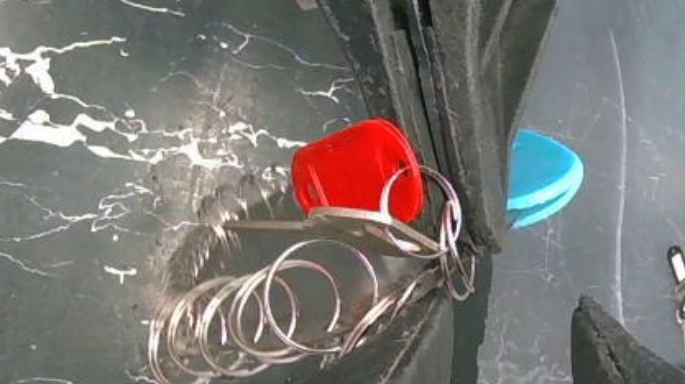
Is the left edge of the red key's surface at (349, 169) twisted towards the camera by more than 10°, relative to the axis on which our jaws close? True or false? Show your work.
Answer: Normal (right, down, forward): [-0.61, 0.07, -0.79]
Line between the fingertips: [0.97, 0.00, -0.26]
Result: False.
